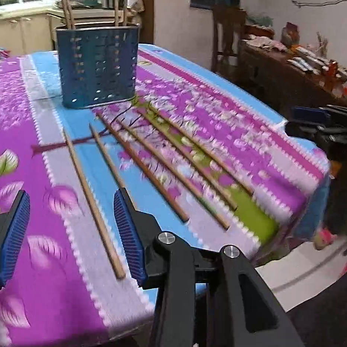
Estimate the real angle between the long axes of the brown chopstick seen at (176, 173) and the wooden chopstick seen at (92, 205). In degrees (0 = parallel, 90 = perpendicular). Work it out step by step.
Ends: left (119, 120); right (228, 228)
Axis, right to left (right, down, forward): x=-0.65, y=-0.62, z=0.43
Other ends: upper (63, 130); lower (121, 279)
Other axis, lower to upper: x=-0.53, y=-0.66, z=0.52
Result: 9 degrees.

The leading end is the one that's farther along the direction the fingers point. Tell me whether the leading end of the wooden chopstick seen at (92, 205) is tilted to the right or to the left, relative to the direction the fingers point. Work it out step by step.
Ends: upper (63, 130); lower (121, 279)
Axis, lower to upper (right, down, forward): x=-0.53, y=-0.66, z=0.52
Fingers: x=-0.42, y=-0.42, z=0.81
Result: Left.

